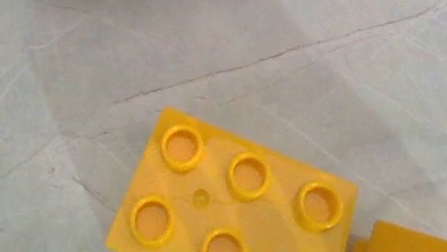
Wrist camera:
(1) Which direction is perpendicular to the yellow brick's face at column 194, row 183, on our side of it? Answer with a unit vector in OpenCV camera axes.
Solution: [0.08, -0.36, -0.93]
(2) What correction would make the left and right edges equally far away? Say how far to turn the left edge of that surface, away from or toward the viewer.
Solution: turn it 2° away from the viewer
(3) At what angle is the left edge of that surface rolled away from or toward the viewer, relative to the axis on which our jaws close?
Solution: 3° toward
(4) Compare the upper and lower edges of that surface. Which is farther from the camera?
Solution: upper
